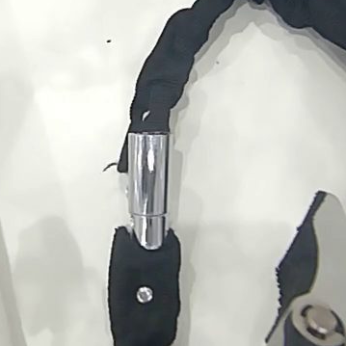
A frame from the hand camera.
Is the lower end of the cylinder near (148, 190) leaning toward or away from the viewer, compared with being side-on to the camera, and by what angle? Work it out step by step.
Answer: Ends: lower (149, 250); upper (147, 131)
Axis, upper to lower (right, down, forward): [0.01, 1.00, 0.04]
Result: away by 4°
